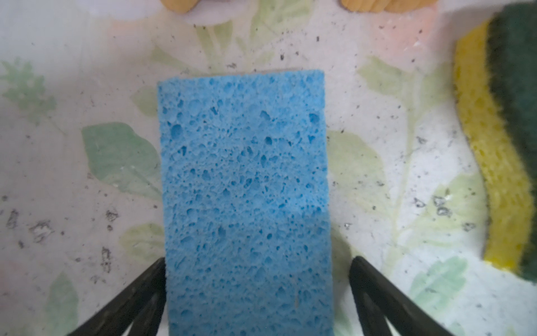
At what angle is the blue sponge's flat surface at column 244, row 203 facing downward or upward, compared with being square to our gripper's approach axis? up by 27°
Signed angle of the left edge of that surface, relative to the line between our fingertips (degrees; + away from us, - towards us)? 0
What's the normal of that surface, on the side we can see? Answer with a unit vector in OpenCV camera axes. x=0.05, y=0.02, z=-1.00
